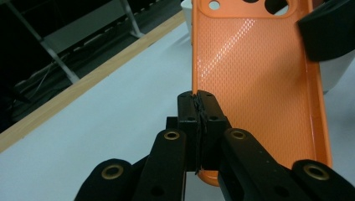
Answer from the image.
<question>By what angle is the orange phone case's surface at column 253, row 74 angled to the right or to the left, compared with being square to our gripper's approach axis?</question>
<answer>to the right by 1 deg</answer>
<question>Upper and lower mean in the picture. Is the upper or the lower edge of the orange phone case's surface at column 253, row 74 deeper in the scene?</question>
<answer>the upper edge</answer>
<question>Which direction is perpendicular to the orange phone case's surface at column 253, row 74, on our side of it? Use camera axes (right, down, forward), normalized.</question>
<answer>(0.02, -0.18, -0.98)</answer>
